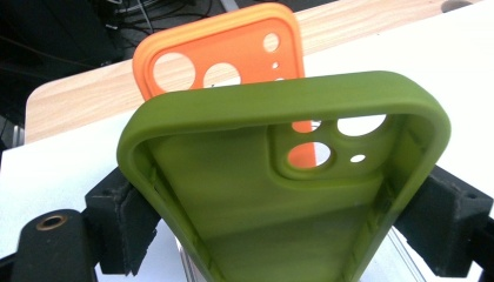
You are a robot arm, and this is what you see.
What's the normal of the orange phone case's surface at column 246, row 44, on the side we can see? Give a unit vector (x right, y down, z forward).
(0.16, 0.53, -0.83)
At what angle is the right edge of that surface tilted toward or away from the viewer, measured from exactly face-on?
away from the viewer by 9 degrees
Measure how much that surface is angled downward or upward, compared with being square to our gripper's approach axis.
downward by 15 degrees
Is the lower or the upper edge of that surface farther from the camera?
the lower edge
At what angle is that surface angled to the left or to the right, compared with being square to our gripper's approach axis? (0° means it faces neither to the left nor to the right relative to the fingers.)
to the right by 10 degrees
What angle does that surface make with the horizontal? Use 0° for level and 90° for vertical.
62 degrees
